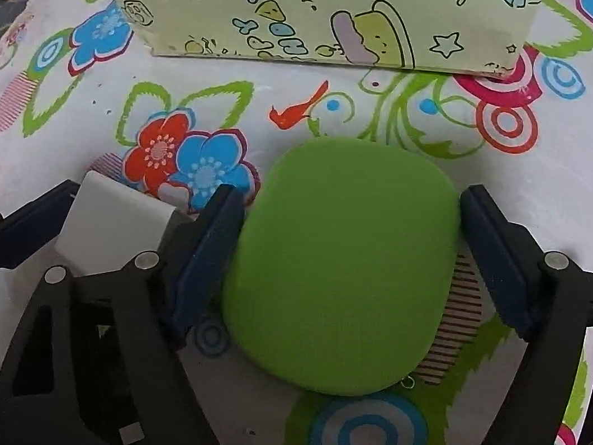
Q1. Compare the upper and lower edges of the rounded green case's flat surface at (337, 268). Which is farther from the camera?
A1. the upper edge

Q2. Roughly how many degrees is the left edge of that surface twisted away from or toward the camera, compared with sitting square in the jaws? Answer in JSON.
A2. {"direction": "toward", "degrees": 1}

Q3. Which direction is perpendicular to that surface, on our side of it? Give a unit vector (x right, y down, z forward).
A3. x=-0.12, y=-0.28, z=-0.95

